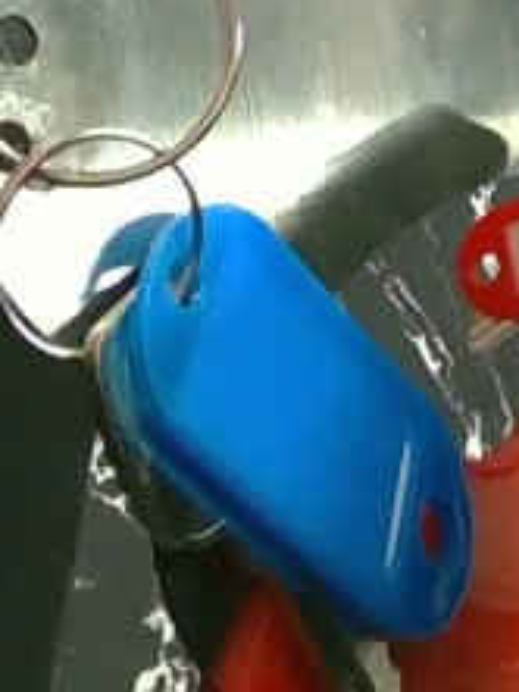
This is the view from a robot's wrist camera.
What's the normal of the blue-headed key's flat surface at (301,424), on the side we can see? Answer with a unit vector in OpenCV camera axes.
(0.66, -0.13, -0.74)
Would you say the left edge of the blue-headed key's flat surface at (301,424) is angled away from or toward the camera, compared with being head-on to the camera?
toward
